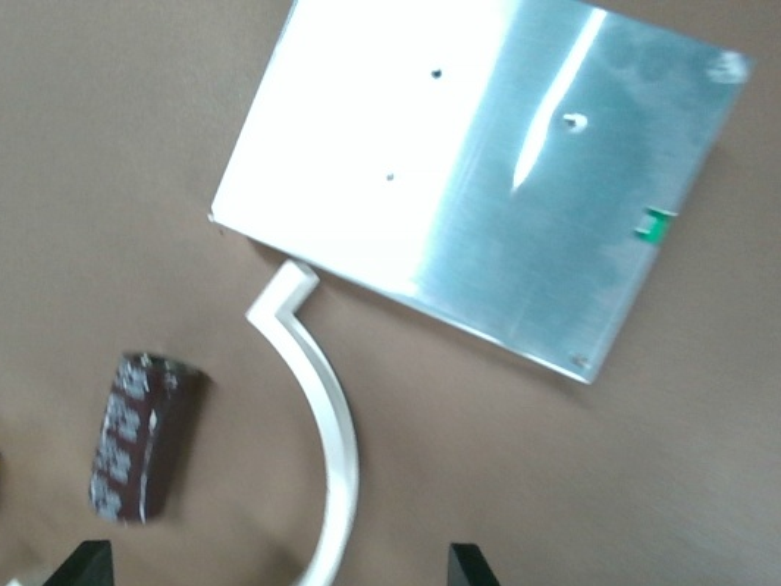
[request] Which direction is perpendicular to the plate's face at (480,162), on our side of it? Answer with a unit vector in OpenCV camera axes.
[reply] (-0.07, 0.00, -1.00)
